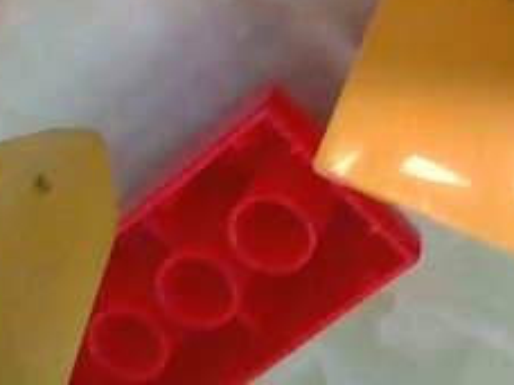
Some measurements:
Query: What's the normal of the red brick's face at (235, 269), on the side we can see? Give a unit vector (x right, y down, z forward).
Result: [-0.36, 0.49, -0.79]
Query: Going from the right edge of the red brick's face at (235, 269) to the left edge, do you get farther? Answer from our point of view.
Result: yes
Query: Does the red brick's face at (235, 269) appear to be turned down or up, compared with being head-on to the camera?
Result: down
